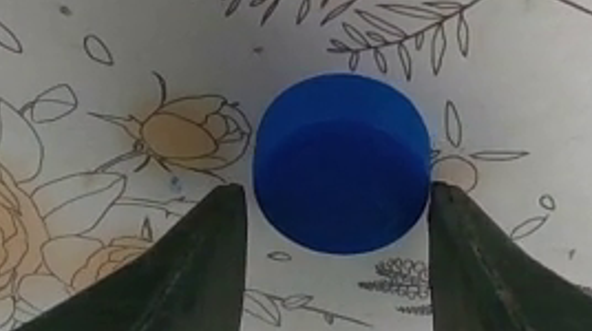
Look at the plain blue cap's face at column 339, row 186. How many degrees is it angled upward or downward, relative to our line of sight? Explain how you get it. Normal (right, down, forward): (-0.04, 0.57, -0.82)
Result: 36° downward.
